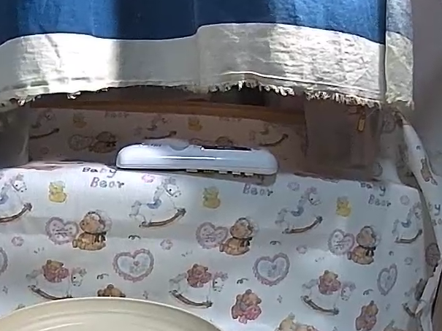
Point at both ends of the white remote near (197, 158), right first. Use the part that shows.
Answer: (277, 164) and (116, 155)
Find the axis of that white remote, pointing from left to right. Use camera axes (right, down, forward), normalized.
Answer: [1.00, 0.05, 0.06]
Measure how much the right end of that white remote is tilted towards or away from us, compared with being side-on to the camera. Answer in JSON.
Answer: {"direction": "away", "degrees": 1}
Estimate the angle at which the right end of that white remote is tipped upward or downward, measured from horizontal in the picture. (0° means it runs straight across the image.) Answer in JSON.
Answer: {"direction": "down", "degrees": 3}
